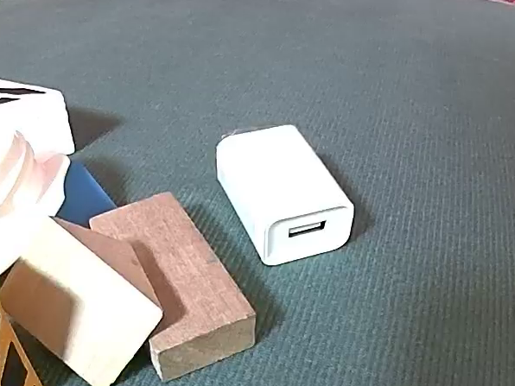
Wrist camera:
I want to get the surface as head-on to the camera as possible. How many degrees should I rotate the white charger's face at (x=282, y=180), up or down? Turn it down by 48 degrees.
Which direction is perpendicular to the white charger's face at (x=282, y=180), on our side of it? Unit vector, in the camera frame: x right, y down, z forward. (-0.03, -0.73, -0.69)
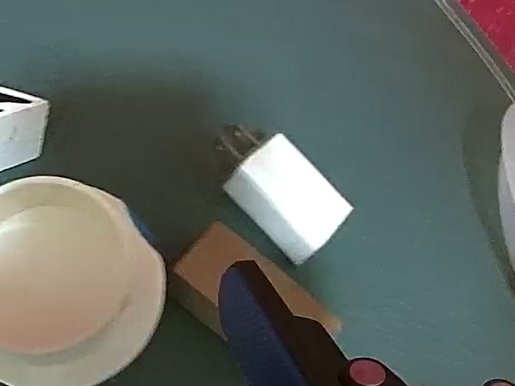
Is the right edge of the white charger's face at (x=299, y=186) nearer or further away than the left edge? Further away.
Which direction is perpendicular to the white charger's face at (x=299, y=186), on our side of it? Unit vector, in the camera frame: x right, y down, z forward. (0.43, -0.45, -0.78)
